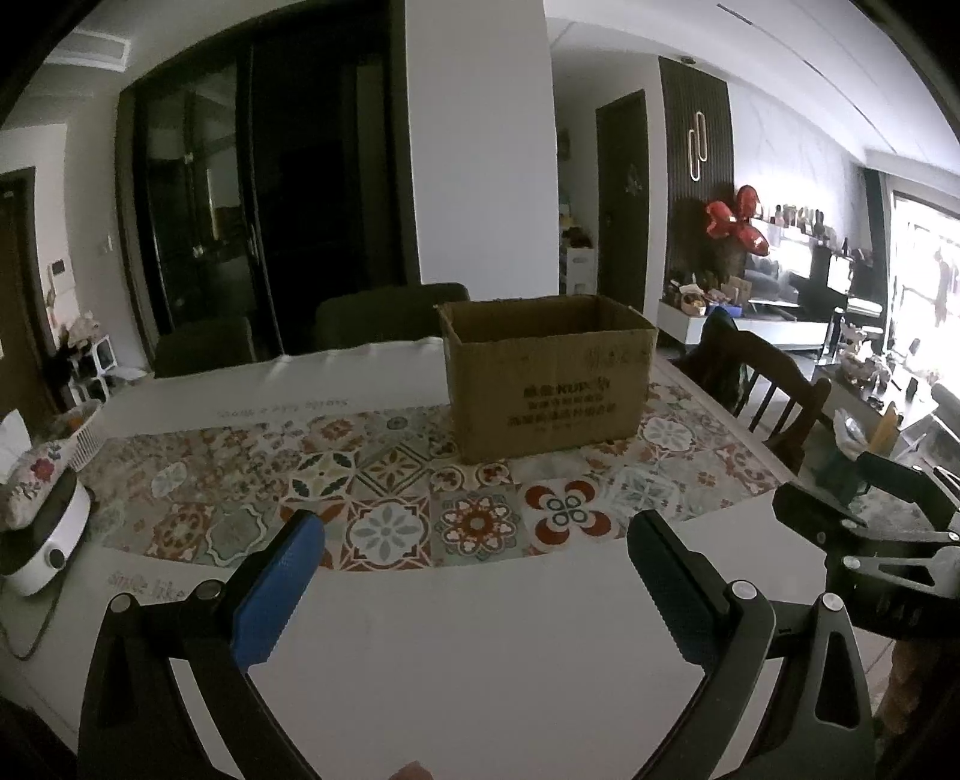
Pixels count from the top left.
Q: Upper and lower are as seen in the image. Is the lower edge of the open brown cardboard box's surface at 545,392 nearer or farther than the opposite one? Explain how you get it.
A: Normal (right, down, forward): [0.18, 0.49, -0.85]
Result: Farther
